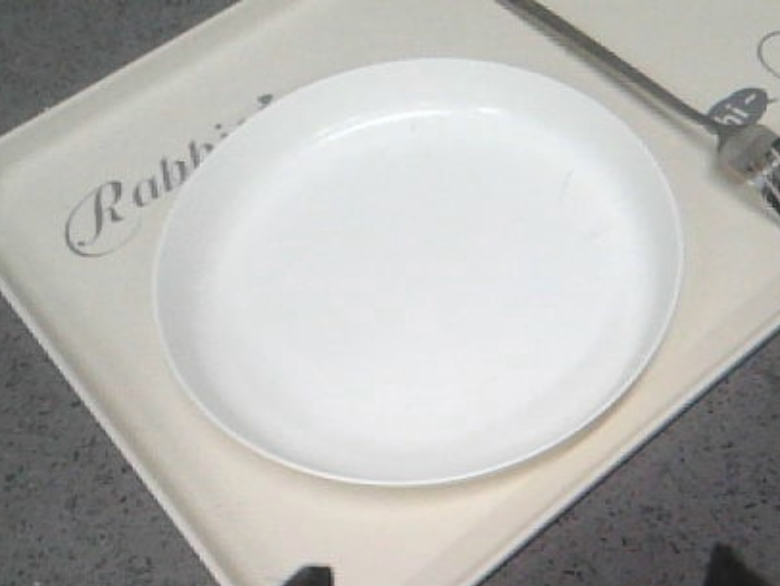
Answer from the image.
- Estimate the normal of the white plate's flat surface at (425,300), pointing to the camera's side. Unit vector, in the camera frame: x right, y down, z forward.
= [-0.17, -0.58, -0.80]
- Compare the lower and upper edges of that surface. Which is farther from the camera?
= upper
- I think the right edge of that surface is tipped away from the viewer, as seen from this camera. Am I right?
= nope
